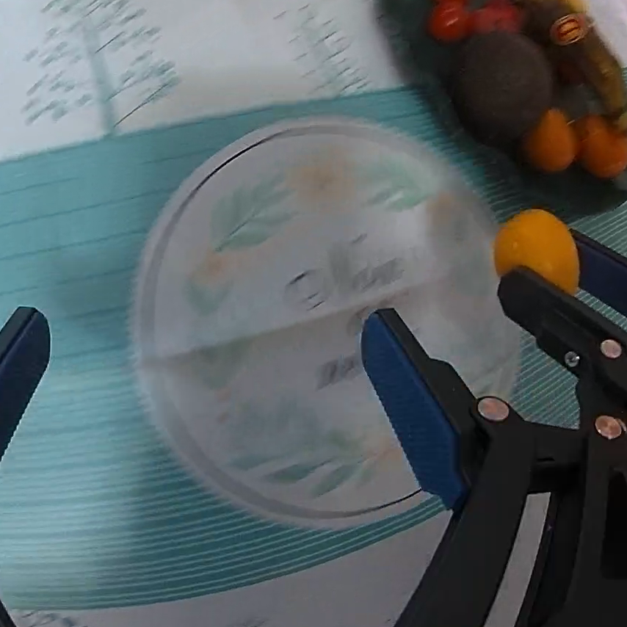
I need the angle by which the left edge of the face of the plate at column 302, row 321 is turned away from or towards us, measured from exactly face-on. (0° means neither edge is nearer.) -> Towards by 15°
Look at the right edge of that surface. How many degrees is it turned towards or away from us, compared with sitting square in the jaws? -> Away by 1°
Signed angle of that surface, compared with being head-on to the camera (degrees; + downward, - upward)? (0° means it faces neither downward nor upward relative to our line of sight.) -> -6
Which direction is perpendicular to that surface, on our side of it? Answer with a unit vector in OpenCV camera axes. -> (0.28, -0.12, -0.95)
